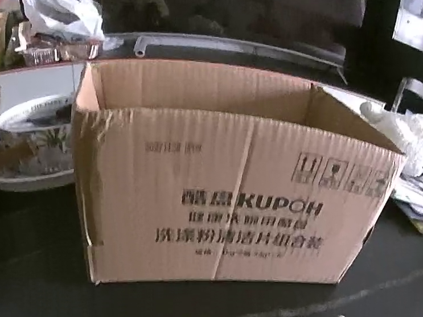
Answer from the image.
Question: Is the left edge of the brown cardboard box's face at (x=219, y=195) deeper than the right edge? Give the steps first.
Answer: Normal (right, down, forward): (0.18, 0.49, -0.85)
Result: no

